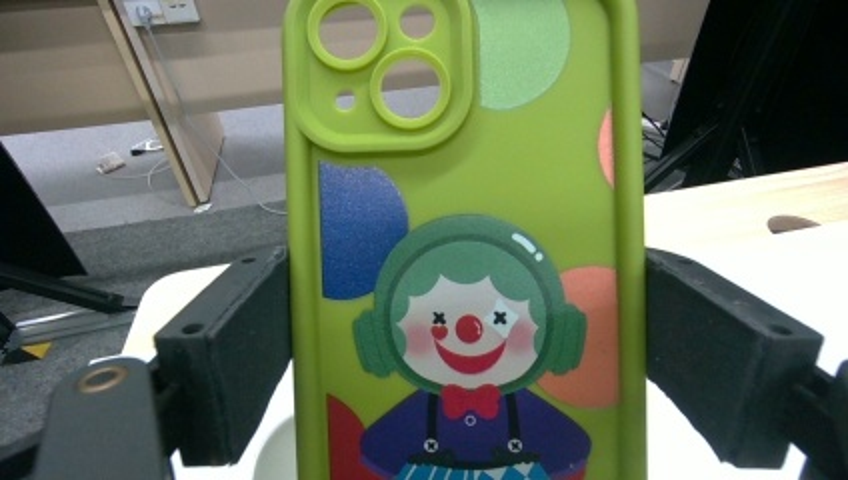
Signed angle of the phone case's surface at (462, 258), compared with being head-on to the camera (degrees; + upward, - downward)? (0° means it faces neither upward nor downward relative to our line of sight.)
-3

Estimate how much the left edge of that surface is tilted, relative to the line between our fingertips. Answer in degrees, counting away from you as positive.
2

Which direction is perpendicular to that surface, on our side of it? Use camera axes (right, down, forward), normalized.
[-0.03, 0.01, -1.00]

